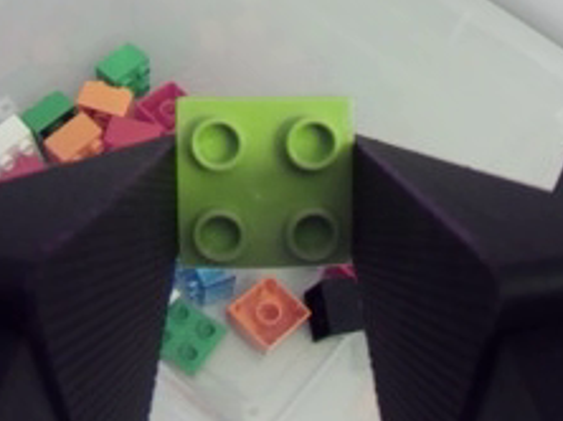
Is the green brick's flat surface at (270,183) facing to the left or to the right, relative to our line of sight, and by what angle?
0 deg
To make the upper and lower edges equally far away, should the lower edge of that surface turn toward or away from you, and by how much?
turn it 13 deg toward me
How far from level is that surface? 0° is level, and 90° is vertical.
42 deg
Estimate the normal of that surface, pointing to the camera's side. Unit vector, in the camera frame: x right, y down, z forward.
(0.02, 0.27, -0.96)
